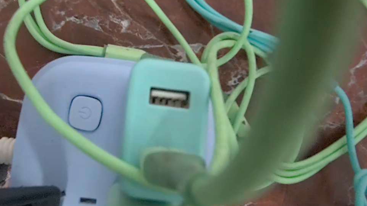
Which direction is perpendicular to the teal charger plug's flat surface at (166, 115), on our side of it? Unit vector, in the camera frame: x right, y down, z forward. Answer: x=0.15, y=-0.07, z=-0.99
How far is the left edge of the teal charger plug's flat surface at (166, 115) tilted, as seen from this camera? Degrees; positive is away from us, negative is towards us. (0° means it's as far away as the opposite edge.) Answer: -5
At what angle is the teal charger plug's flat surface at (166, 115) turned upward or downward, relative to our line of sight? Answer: Up by 2 deg.
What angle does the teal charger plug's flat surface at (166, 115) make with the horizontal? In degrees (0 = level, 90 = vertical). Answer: 9 deg.
